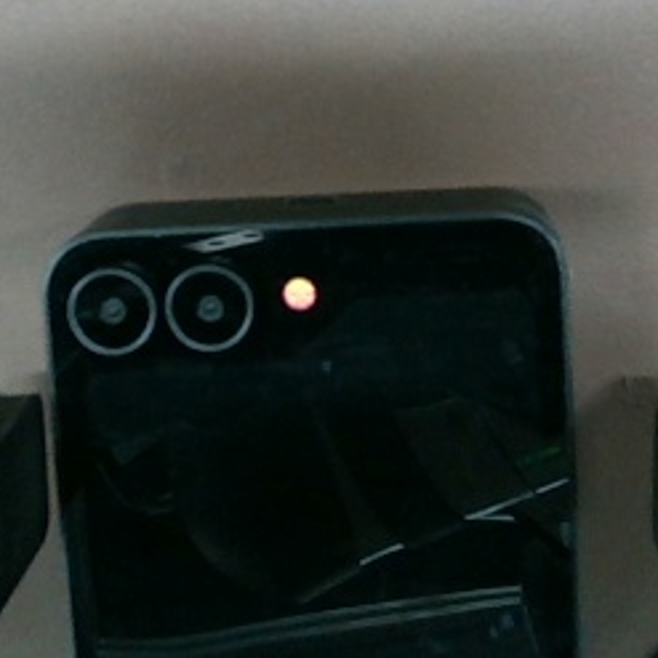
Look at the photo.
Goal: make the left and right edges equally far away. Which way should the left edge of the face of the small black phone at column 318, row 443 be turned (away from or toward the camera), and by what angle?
Turn it toward the camera by 4°
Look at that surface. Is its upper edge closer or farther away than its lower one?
Closer
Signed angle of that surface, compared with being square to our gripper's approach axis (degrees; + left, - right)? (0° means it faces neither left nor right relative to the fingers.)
-1
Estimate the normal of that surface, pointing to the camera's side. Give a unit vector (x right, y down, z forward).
[-0.06, 0.33, -0.94]
